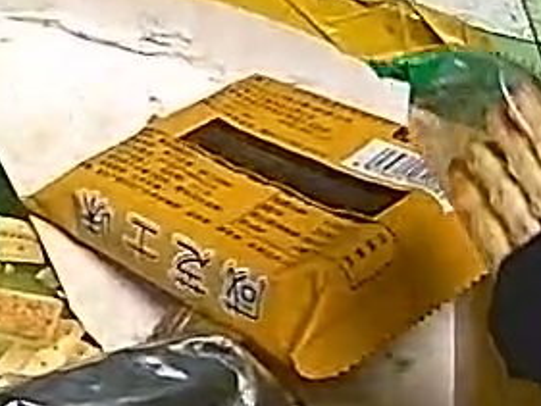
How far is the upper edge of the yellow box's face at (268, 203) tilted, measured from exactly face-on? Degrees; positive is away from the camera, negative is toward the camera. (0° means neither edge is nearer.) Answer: 58
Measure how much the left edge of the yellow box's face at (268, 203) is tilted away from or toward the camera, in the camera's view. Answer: 2 deg away from the camera.
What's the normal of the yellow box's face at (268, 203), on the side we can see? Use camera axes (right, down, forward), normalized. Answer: (-0.02, -0.85, -0.52)
